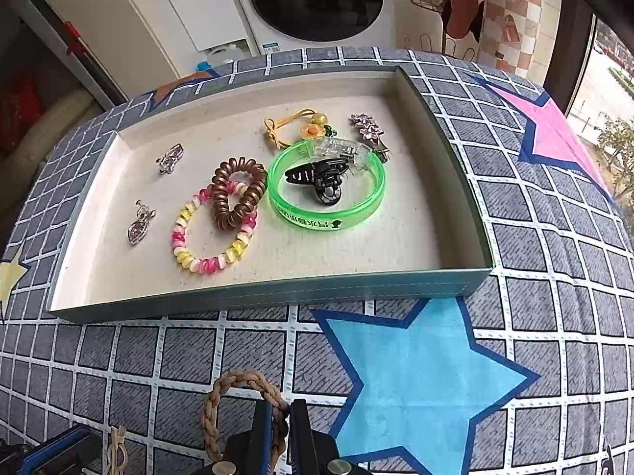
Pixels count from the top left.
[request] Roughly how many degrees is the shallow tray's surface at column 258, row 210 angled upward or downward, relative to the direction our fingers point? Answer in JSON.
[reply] {"direction": "up", "degrees": 29}
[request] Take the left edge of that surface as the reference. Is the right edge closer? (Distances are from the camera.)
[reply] yes
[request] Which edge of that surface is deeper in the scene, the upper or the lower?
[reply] upper
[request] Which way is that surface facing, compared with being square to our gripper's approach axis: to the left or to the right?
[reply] left
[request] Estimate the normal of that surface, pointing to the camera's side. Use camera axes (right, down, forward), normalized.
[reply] [-0.12, -0.53, -0.84]
